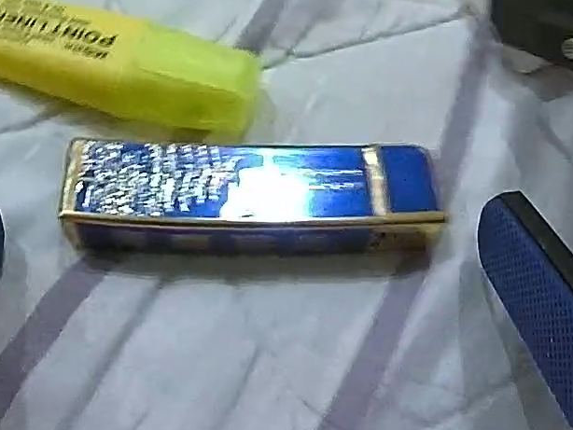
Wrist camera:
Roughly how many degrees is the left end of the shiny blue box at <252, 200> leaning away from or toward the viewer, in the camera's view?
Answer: Toward by 6°
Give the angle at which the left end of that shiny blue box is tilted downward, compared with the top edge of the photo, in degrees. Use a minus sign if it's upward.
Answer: 0
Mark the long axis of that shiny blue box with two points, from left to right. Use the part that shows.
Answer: <59, 193> and <446, 194>
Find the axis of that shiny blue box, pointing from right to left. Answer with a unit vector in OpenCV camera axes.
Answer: x=-0.99, y=0.01, z=-0.15
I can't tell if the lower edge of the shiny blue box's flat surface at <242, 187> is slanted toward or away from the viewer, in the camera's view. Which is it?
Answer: Toward
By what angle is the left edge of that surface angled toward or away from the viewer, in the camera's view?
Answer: Toward by 4°
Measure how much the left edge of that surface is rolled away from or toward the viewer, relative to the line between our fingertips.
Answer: Toward by 3°
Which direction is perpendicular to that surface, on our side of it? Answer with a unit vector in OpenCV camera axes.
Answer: x=0.13, y=-0.41, z=-0.90
